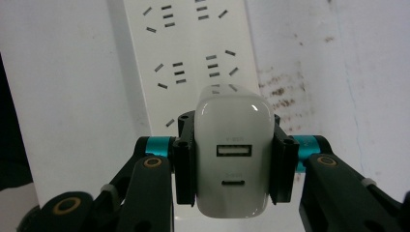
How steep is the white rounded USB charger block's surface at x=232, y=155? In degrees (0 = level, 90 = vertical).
8 degrees

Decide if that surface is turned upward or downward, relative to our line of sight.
downward

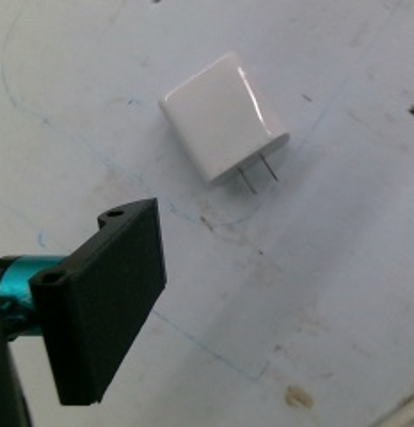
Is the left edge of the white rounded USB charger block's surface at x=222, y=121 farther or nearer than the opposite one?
farther

